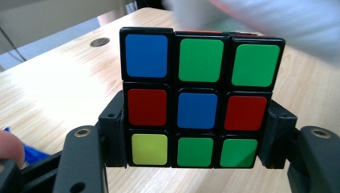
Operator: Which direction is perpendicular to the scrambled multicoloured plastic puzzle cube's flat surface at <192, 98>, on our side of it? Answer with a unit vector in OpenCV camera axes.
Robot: x=0.00, y=0.30, z=-0.95
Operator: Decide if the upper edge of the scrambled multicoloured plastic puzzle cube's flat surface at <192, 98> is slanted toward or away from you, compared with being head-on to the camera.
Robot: toward
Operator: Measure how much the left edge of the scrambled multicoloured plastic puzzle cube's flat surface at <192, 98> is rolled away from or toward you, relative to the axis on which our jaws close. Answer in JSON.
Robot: {"direction": "none", "degrees": 0}
